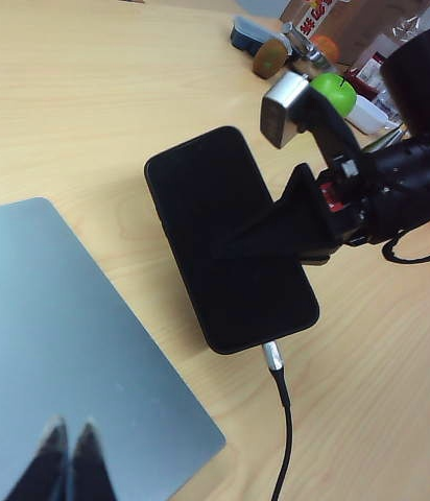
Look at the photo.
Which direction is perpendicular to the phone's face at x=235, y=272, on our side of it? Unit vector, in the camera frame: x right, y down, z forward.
[-0.10, -0.21, -0.97]
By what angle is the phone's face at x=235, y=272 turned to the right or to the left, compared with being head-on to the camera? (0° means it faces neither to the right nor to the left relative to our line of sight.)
3 deg left
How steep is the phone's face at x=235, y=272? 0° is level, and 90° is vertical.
50 deg
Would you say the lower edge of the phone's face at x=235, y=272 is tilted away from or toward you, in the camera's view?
Toward
